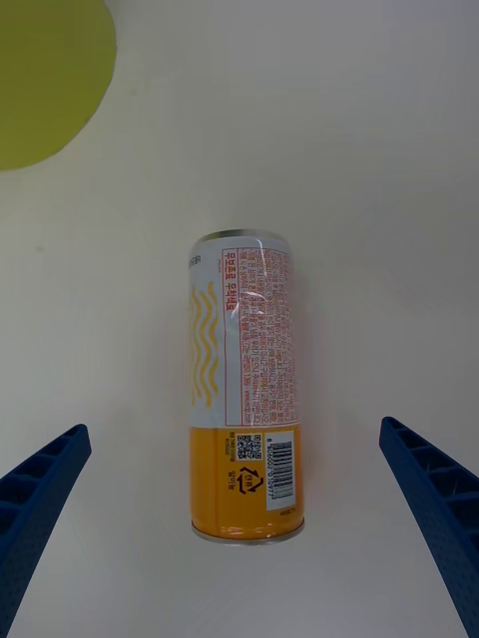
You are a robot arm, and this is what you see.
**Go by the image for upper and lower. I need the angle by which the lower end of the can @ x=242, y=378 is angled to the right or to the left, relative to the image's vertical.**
2° right

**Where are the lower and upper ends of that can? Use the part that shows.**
x=248, y=543 and x=237, y=229

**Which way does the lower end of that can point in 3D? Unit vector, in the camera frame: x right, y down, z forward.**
x=0.03, y=0.99, z=-0.16

